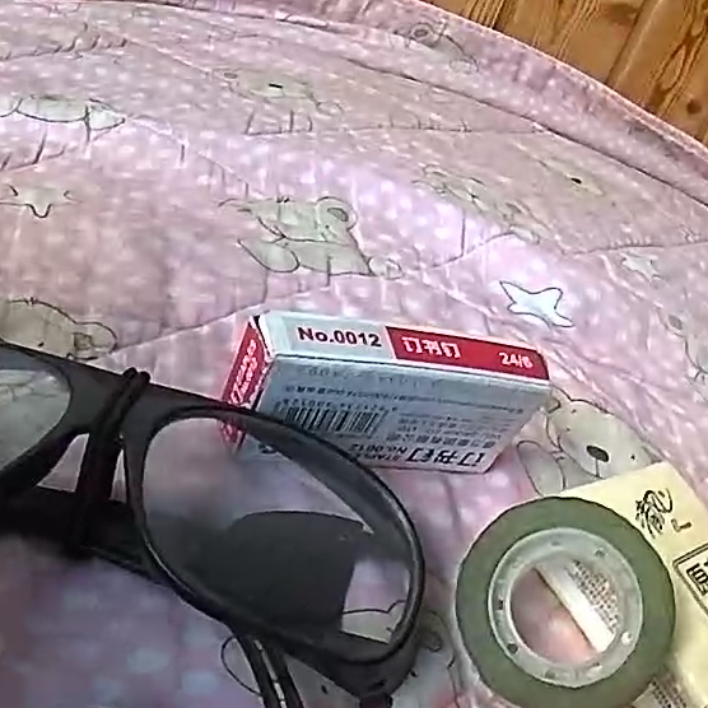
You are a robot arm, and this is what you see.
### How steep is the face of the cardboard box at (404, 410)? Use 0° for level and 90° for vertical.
85°.

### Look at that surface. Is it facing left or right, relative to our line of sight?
Right.

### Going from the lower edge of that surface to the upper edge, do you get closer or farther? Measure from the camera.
Closer.

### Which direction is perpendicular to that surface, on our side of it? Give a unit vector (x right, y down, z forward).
(0.24, 0.71, -0.67)

